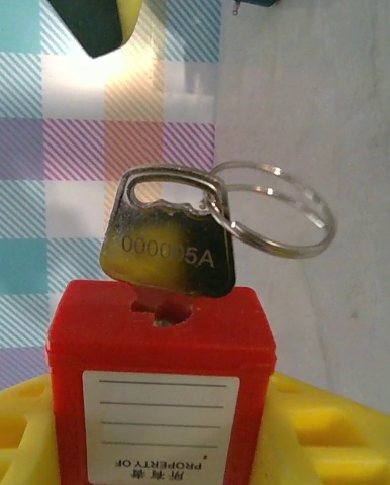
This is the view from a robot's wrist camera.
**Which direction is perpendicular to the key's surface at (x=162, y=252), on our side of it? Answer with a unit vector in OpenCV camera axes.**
x=0.09, y=-0.01, z=-1.00

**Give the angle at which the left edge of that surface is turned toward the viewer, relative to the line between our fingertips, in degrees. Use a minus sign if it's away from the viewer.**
-1

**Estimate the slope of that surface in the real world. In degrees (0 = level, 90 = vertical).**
80 degrees

